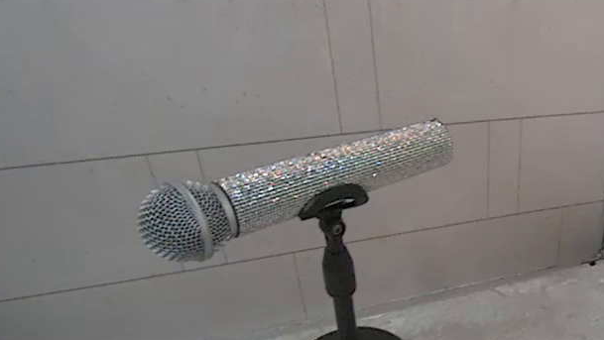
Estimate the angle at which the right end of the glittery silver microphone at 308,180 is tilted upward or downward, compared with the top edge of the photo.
up by 19 degrees
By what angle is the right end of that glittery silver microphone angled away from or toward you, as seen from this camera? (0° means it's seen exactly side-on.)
away by 24 degrees
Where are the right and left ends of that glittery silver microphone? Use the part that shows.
448,132 and 142,238
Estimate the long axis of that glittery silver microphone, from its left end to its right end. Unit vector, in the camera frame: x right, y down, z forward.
(0.86, -0.32, 0.39)
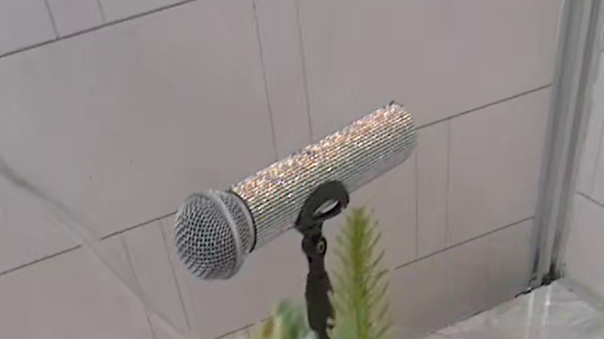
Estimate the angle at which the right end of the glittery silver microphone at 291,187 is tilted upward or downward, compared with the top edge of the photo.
up by 30 degrees
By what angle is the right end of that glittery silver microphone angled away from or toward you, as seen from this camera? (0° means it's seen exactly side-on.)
away by 40 degrees
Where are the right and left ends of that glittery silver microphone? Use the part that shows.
412,117 and 178,253
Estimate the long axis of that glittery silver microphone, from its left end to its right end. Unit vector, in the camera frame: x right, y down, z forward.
(0.69, -0.32, 0.65)
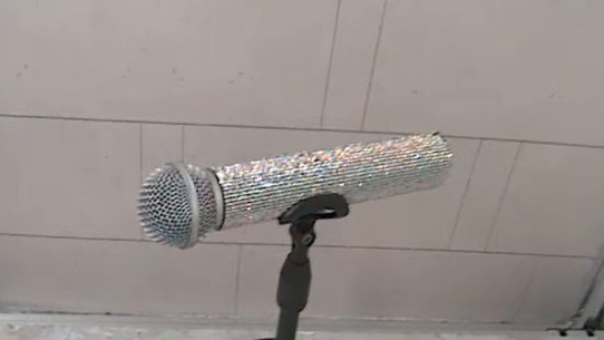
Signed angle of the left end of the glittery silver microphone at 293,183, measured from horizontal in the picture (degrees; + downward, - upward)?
11
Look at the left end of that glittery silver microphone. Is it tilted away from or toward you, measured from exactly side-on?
toward
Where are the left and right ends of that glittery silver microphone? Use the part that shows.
139,212 and 452,154
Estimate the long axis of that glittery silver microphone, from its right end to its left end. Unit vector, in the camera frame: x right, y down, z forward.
(-0.87, 0.14, -0.47)
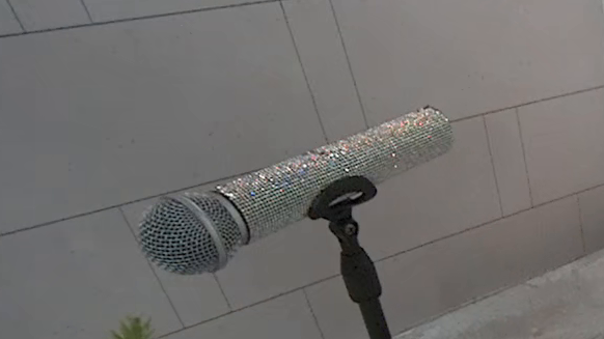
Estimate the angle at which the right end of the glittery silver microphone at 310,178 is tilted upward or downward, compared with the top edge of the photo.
up by 23 degrees
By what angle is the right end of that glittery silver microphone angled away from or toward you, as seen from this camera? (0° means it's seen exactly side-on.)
away by 30 degrees
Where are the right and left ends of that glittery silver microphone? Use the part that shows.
448,118 and 144,250
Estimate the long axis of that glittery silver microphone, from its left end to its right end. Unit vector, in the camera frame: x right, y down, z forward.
(0.78, -0.40, 0.48)
